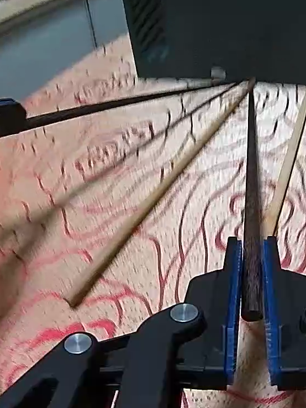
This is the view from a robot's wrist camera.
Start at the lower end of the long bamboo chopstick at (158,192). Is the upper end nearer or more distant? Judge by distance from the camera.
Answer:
more distant
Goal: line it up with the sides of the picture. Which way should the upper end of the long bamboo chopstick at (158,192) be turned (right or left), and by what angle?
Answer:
turn it left by 40°
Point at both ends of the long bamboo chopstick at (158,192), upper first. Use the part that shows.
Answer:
(254,83) and (68,305)
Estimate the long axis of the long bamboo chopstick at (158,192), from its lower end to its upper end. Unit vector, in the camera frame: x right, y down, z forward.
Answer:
(0.55, -0.66, 0.51)
